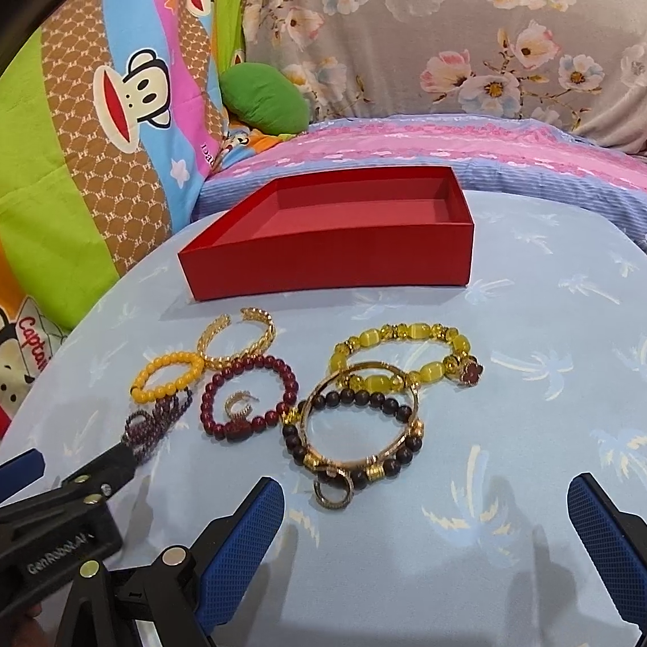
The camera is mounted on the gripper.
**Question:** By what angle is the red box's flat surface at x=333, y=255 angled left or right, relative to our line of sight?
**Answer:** Left by 12°.

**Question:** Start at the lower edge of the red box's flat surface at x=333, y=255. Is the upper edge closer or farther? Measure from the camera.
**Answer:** Closer.

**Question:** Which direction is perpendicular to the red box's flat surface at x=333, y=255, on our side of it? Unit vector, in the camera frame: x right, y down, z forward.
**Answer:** (-0.20, 0.62, -0.76)

